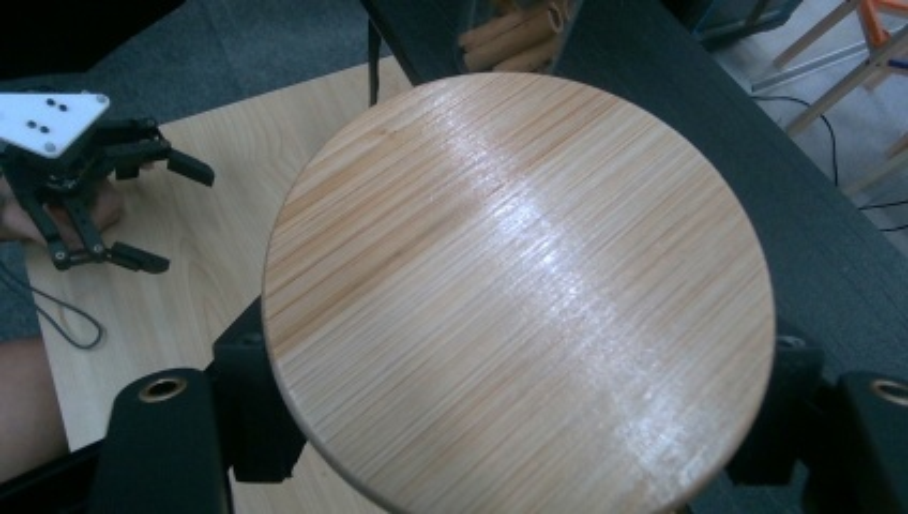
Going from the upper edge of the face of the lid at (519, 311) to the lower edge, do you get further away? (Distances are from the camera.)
no

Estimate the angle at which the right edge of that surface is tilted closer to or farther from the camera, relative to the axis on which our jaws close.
2 degrees farther

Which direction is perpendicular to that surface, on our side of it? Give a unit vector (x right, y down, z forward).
x=0.04, y=-0.40, z=-0.92

